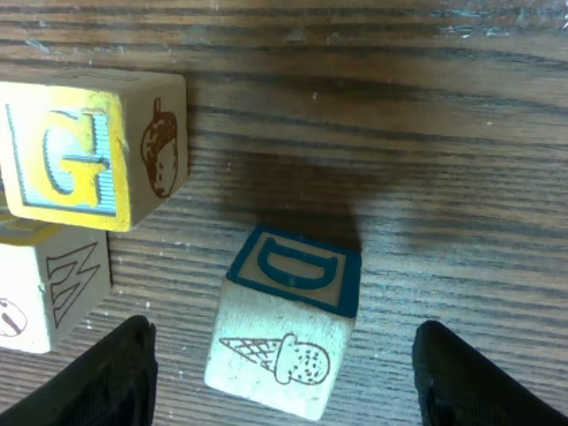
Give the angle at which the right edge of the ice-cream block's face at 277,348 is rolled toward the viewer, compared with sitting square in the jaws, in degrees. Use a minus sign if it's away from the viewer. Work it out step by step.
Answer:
Normal (right, down, forward): [-0.16, 0.30, -0.94]
Line between the fingertips: [1.00, 0.01, -0.03]
Result: 7
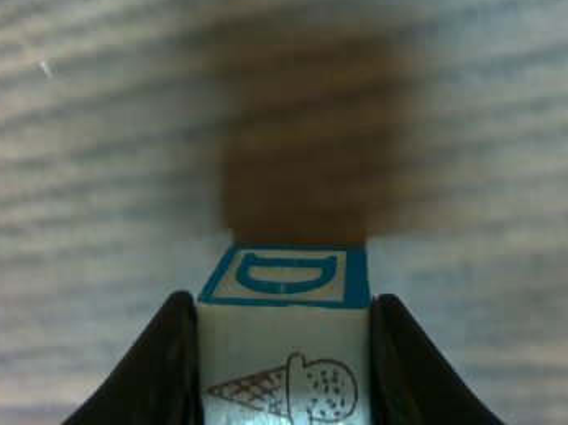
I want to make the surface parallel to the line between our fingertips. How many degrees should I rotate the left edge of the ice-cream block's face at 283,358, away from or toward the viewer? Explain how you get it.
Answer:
Normal (right, down, forward): [-0.08, 0.17, -0.98]
Line between the fingertips: [1.00, 0.01, -0.04]
Result: Turn it 2 deg toward the viewer
